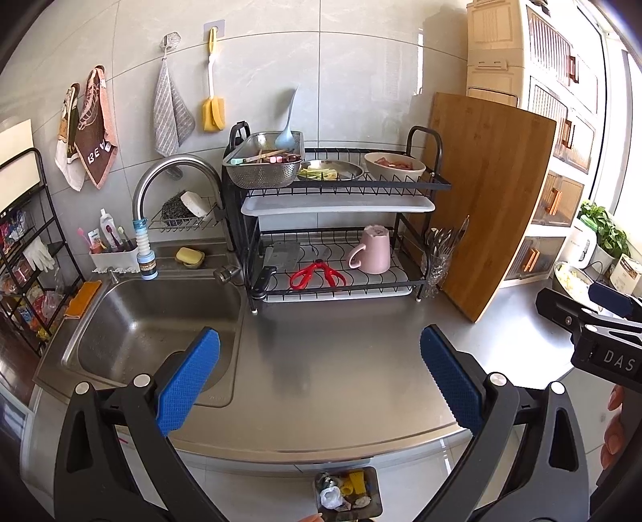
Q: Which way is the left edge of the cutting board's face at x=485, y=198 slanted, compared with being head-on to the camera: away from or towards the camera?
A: away
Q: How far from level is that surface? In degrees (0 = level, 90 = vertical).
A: 85 degrees
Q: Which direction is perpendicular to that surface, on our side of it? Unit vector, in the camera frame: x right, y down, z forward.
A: x=-0.94, y=0.13, z=-0.33
